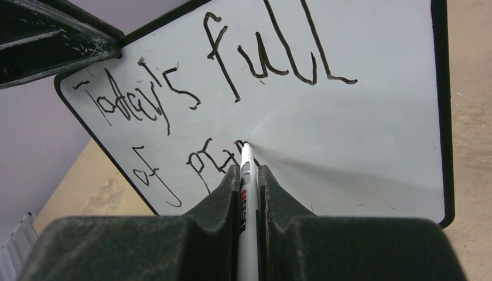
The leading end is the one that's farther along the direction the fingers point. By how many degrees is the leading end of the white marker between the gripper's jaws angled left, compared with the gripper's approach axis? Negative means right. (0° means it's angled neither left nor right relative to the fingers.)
1
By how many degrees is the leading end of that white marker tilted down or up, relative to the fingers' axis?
26° down.
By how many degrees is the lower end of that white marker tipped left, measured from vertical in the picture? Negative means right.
0
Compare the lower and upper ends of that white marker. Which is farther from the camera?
The upper end.
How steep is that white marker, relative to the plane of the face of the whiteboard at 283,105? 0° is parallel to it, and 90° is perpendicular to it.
65°.
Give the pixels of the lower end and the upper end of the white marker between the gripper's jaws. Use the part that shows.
249,280 and 248,142
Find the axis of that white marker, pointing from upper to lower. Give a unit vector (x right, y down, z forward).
(-0.01, 0.34, -0.94)
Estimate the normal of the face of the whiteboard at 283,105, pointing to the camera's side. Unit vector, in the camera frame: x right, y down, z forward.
(-0.33, 0.56, -0.76)
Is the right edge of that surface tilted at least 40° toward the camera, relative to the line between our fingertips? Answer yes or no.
No.
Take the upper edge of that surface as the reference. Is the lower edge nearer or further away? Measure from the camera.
Further away.
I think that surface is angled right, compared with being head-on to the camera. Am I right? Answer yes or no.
No.
